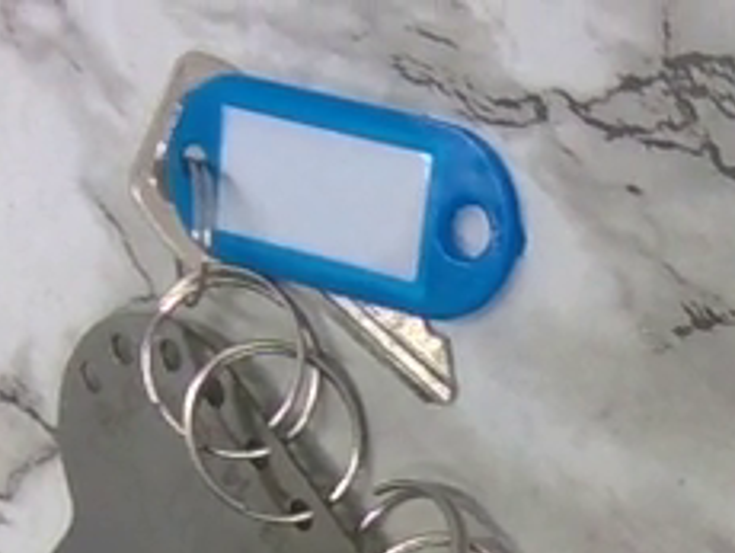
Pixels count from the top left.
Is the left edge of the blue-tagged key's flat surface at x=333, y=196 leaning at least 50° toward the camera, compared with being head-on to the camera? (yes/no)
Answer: no
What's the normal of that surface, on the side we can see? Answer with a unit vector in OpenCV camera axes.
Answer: [-0.60, 0.06, -0.80]
